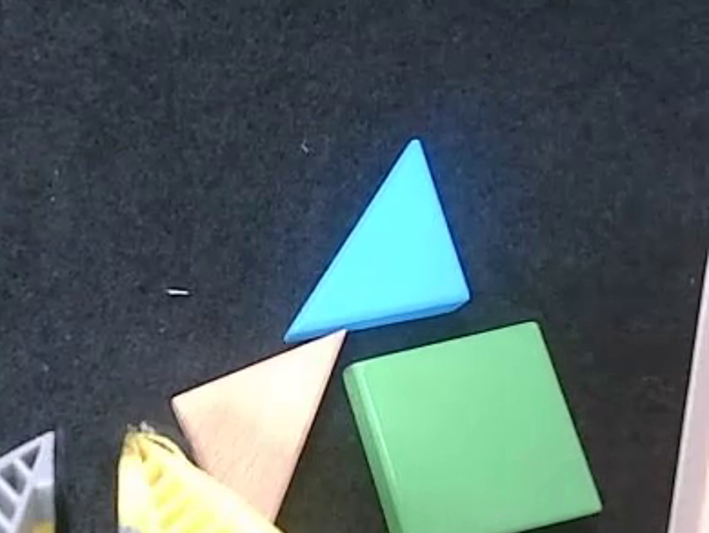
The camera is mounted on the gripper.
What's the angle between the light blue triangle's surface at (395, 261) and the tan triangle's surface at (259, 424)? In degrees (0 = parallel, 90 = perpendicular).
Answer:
1 degree
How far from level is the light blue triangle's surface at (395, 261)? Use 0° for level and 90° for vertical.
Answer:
3 degrees
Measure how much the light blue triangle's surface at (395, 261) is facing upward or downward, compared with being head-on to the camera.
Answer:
19 degrees up
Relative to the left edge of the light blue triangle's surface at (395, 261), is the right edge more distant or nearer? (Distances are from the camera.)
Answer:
more distant
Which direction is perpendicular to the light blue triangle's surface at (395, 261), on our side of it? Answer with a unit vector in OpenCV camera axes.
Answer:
x=0.21, y=-0.31, z=-0.93
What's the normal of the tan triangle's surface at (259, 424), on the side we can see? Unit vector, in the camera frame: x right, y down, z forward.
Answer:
x=0.19, y=-0.29, z=-0.94
